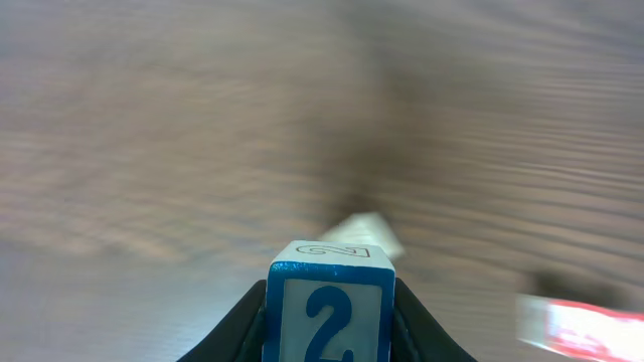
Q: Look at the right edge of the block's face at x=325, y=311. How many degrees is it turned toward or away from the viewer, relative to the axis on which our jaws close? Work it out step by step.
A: Normal (right, down, forward): [-0.01, -0.12, -0.99]
Line between the fingertips: [1.00, 0.01, -0.01]
Result: 0 degrees
